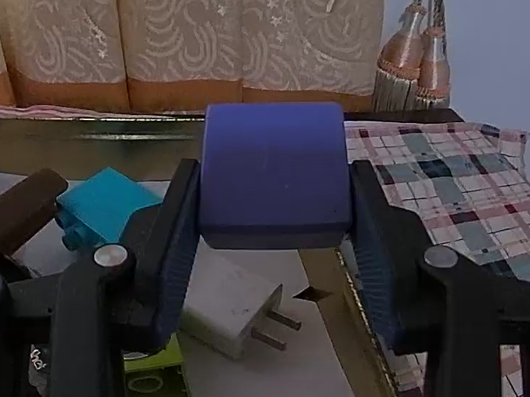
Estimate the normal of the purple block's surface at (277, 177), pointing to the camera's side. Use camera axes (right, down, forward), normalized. x=-0.06, y=-0.34, z=-0.94
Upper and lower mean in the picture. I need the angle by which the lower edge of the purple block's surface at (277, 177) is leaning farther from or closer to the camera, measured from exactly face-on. 22 degrees closer
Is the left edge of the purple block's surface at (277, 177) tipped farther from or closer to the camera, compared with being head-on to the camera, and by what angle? 2 degrees farther
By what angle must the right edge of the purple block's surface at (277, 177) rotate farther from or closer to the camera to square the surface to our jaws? turn it 3 degrees farther from the camera
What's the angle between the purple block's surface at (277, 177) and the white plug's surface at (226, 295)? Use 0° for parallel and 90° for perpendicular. 29 degrees
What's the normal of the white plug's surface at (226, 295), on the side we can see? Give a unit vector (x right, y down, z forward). x=0.12, y=-0.73, z=-0.68
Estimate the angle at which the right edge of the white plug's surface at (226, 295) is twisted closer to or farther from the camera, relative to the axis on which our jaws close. 7 degrees farther
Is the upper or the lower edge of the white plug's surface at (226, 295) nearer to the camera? lower
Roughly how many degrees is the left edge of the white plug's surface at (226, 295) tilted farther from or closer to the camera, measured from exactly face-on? 4 degrees closer
